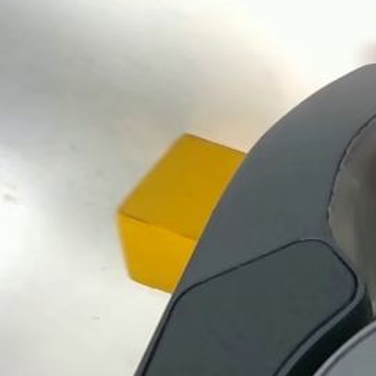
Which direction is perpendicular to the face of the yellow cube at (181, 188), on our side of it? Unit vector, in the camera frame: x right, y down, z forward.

(-0.08, -0.61, -0.79)

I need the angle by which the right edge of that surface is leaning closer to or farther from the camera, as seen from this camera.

6° closer

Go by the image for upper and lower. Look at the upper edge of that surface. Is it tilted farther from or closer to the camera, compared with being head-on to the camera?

Farther

